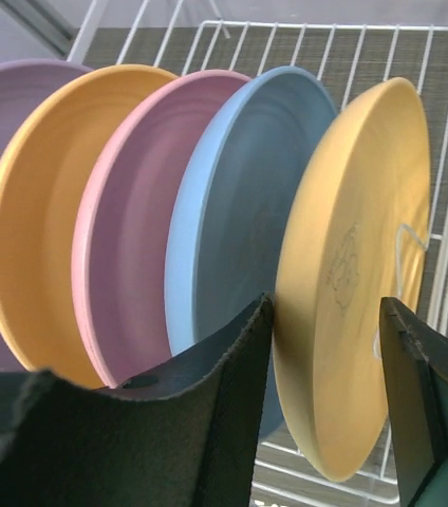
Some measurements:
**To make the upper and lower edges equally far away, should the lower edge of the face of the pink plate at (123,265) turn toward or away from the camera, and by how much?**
Turn it toward the camera by 8 degrees

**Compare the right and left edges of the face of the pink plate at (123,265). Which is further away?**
The right edge

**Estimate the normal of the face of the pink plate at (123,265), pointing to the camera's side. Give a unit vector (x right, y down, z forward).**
[0.90, 0.07, -0.43]

